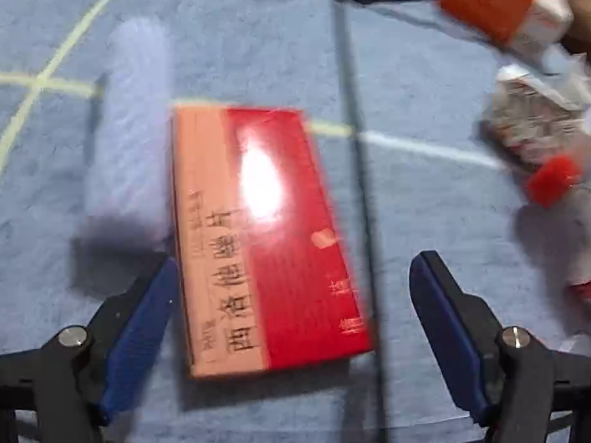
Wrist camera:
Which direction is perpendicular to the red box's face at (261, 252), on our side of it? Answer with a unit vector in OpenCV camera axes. (0.27, -0.46, -0.84)
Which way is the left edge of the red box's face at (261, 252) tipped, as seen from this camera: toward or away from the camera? Toward the camera
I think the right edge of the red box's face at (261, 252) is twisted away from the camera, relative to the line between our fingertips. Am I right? Yes
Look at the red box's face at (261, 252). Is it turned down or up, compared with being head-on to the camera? Up
